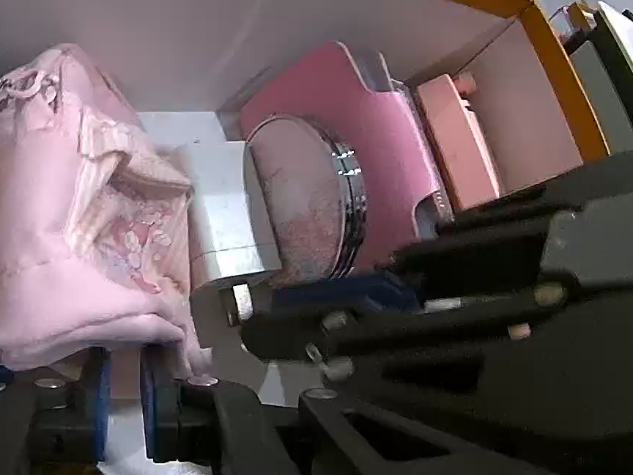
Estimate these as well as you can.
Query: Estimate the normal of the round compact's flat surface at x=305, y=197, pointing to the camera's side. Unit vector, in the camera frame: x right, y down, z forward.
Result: [-0.49, -0.06, -0.87]
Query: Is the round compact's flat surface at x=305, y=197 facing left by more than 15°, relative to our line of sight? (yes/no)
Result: Yes
